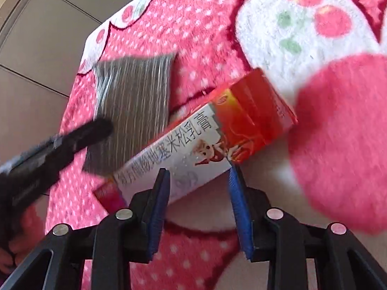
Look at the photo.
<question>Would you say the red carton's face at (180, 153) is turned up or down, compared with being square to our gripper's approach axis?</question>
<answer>up</answer>
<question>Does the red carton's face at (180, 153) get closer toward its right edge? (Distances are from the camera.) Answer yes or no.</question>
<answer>yes</answer>
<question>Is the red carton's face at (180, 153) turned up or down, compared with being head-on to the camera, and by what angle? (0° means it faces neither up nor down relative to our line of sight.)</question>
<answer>10 degrees down</answer>
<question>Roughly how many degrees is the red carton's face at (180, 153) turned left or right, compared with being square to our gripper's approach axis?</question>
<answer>21 degrees left</answer>
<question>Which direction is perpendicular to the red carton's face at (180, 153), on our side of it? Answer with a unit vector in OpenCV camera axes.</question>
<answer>[-0.37, 0.13, -0.92]</answer>
